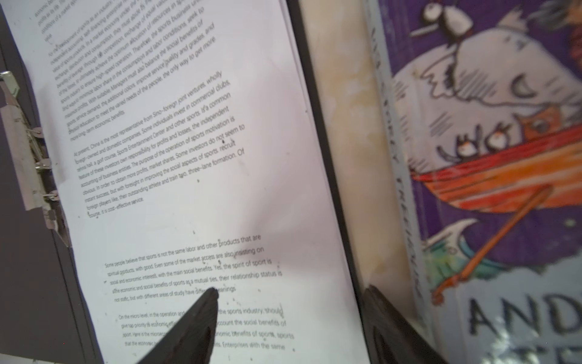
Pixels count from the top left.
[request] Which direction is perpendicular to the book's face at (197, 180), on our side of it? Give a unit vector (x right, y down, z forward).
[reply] x=-0.32, y=0.11, z=-0.94
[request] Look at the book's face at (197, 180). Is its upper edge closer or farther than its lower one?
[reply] closer
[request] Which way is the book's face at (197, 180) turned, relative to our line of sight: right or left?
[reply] left
